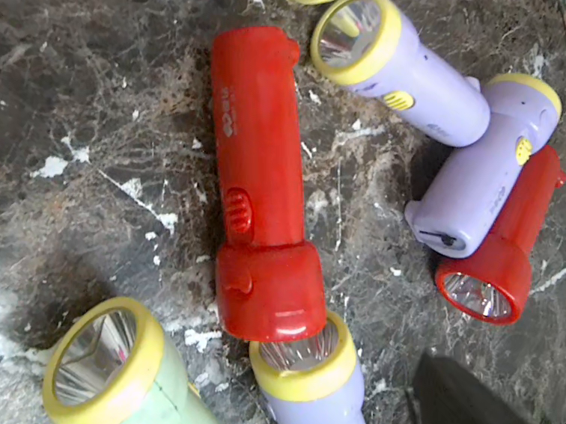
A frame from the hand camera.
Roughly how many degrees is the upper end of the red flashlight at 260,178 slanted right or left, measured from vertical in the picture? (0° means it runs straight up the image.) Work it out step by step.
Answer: Ends: upper 249,27; lower 273,342
Result: 4 degrees left.
